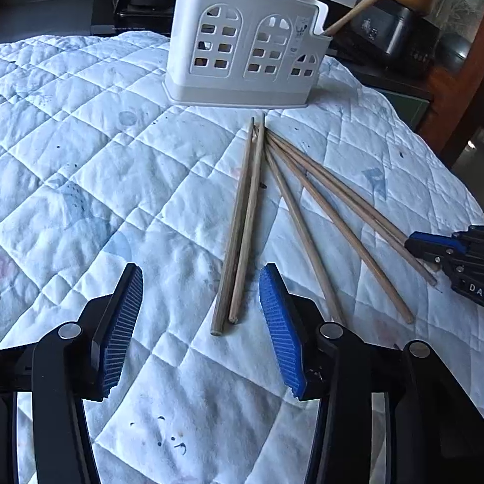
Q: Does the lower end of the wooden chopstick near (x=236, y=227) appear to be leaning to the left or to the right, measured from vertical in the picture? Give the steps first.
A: Ends: lower (x=216, y=335); upper (x=252, y=117)
Result: to the left
